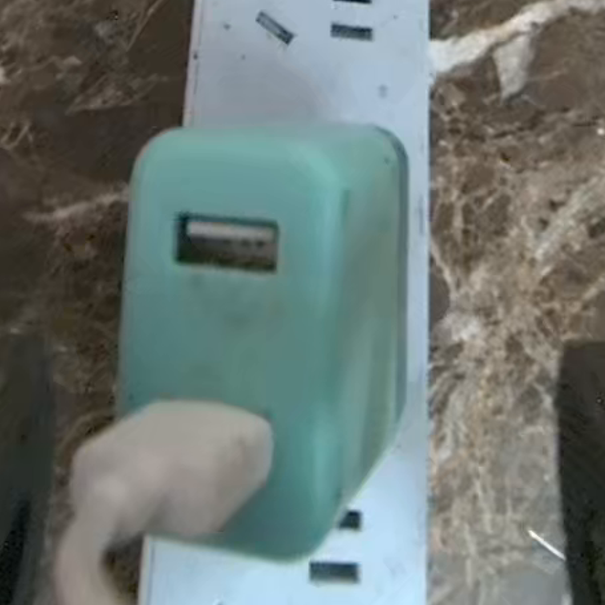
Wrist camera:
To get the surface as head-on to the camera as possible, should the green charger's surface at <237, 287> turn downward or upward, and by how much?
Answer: Turn it upward by 7 degrees
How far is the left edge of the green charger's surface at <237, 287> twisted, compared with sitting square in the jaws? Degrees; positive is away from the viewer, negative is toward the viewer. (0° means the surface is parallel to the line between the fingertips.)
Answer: 8
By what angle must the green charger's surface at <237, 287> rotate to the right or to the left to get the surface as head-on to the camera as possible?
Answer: Turn it to the right by 12 degrees
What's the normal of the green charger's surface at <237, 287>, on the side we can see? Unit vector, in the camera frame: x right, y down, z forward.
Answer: [-0.13, 0.14, -0.98]
